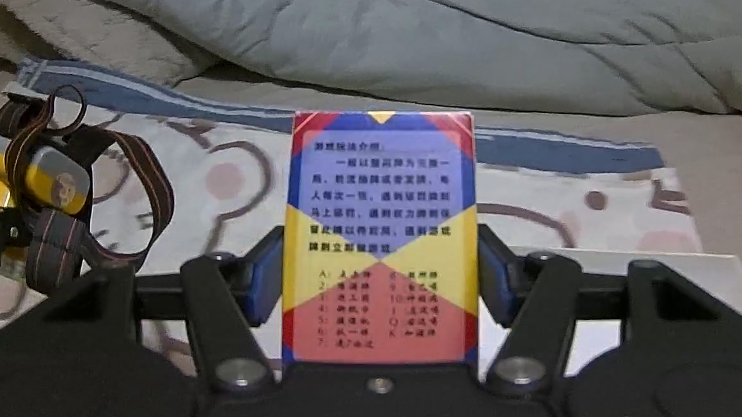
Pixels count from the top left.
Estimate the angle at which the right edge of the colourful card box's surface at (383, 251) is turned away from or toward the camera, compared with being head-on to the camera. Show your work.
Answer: Normal (right, down, forward): [-0.07, -0.24, -0.97]
Result: 3° toward the camera
